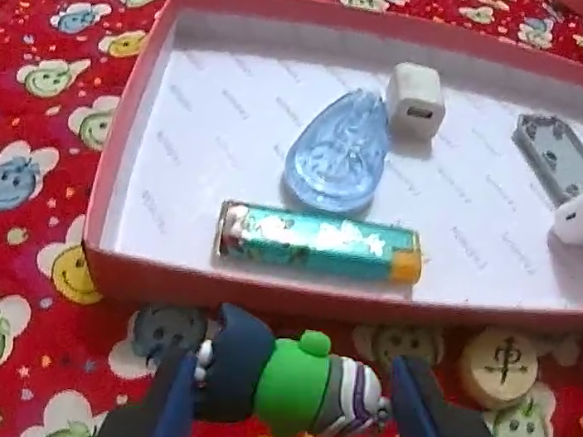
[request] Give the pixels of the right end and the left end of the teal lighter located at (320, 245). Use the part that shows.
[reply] (422, 265) and (217, 225)
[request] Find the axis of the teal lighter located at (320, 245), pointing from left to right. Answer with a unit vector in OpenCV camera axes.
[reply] (0.98, 0.20, 0.06)
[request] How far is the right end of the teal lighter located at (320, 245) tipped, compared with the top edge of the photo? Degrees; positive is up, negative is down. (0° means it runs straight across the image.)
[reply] -11
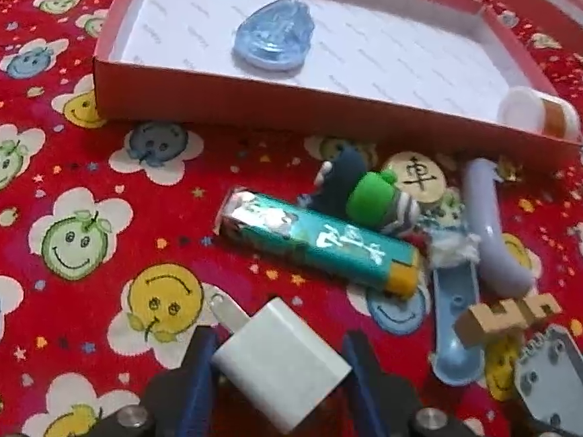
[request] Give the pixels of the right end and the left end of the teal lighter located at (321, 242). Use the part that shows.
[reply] (420, 277) and (221, 206)
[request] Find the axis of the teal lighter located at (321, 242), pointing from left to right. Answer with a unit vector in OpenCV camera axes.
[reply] (0.94, 0.34, 0.02)
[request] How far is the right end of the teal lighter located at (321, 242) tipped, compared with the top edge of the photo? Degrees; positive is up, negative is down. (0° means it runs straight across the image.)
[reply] -20
